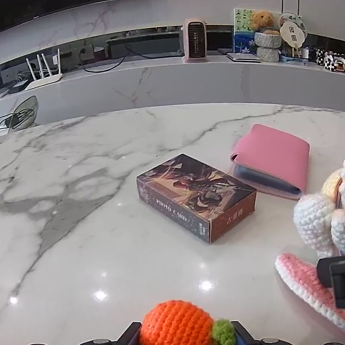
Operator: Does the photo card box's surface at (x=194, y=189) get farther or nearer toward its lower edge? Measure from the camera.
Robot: nearer
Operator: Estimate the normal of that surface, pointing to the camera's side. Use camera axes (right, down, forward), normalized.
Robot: x=-0.09, y=-0.84, z=-0.53
